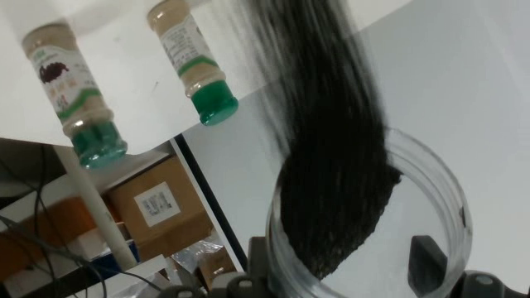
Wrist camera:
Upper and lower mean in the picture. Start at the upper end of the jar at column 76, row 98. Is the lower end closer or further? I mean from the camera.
closer
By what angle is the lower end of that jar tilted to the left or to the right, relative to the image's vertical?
25 deg right
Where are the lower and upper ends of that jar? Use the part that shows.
column 107, row 164 and column 43, row 26
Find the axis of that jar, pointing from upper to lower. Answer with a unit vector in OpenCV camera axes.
[0.42, 0.90, -0.12]
